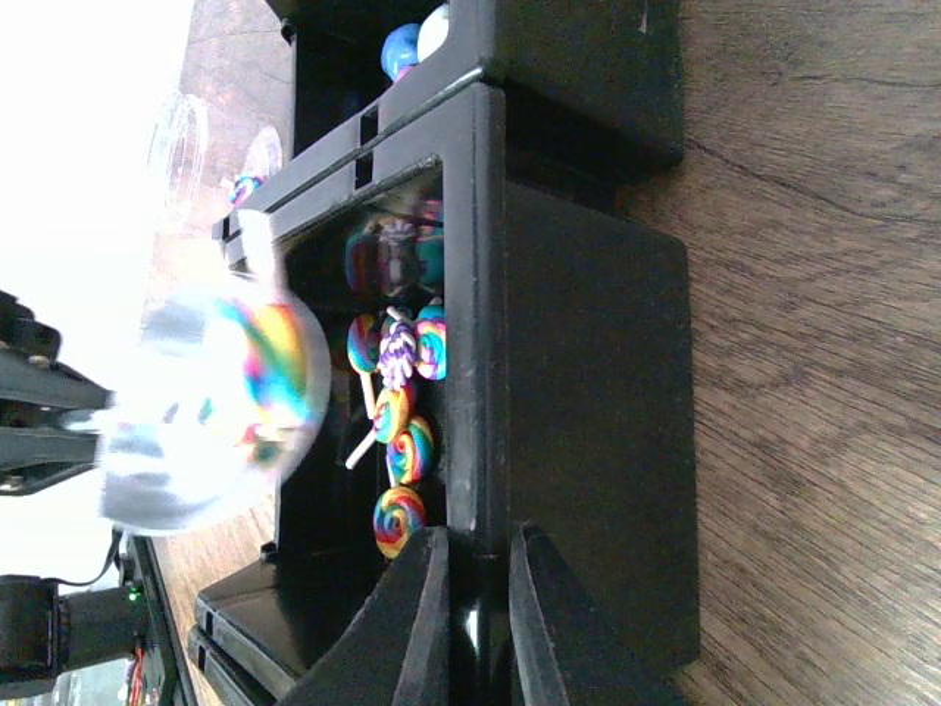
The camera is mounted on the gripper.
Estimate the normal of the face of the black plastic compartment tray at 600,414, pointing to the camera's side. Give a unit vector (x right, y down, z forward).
[0.68, -0.07, -0.73]
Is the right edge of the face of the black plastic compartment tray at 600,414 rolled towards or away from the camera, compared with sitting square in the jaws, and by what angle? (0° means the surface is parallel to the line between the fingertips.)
Away from the camera by 43°
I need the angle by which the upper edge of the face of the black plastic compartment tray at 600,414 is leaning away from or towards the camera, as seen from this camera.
0°
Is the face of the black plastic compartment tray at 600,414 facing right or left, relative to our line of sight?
Right
